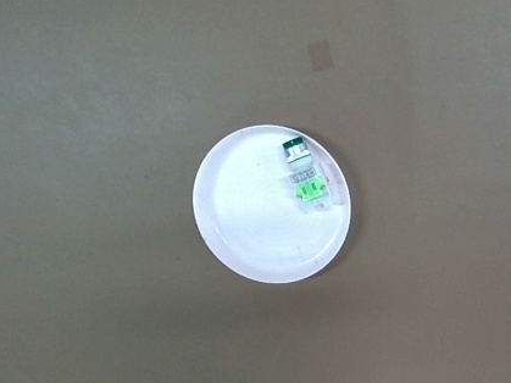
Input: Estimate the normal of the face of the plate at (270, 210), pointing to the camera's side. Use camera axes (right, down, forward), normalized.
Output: (-0.32, 0.15, -0.93)
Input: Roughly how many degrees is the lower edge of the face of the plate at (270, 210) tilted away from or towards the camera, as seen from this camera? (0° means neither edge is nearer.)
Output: 11 degrees away
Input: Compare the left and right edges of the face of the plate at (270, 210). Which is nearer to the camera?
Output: right
